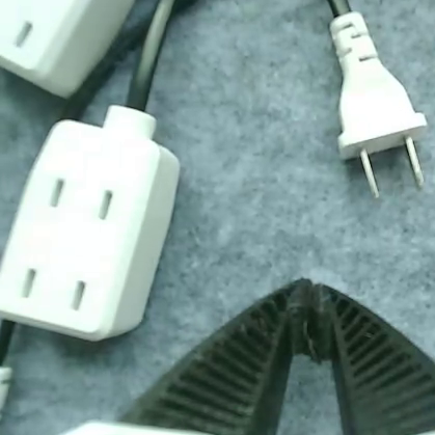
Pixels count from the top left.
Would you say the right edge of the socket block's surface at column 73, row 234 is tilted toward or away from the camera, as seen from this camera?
Toward.

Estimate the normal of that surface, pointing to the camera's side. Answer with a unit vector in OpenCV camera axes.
(-0.24, -0.10, -0.97)

